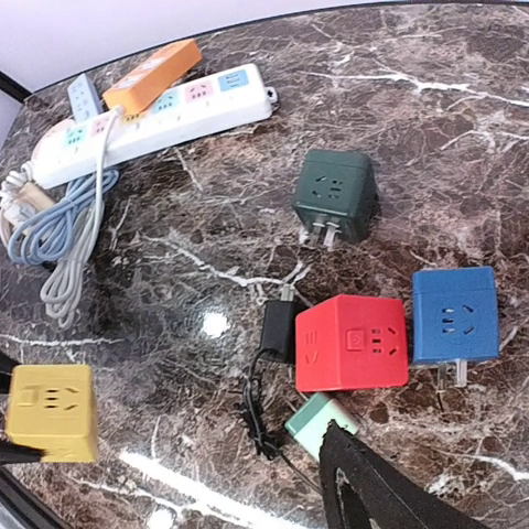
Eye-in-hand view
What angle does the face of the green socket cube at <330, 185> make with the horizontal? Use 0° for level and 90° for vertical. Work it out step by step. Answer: Normal (right, down, forward): [-0.37, -0.30, -0.88]
Up: [-0.34, -0.31, -0.89]
Result: 2 deg
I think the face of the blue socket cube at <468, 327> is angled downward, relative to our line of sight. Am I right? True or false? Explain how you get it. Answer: Normal (right, down, forward): [-0.36, -0.31, -0.88]
Result: false
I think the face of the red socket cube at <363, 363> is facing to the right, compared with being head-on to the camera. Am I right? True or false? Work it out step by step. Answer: Normal (right, down, forward): [0.38, -0.33, -0.86]
Result: true
